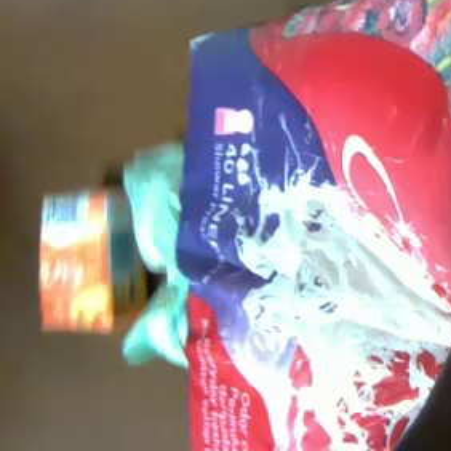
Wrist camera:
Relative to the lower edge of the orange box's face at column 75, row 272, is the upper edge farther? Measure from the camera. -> No.
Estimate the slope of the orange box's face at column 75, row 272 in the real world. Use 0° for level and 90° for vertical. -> 8 degrees.
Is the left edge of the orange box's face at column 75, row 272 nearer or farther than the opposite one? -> Farther.
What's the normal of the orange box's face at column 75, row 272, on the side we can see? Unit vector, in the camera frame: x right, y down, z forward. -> (-0.69, 0.10, -0.71)
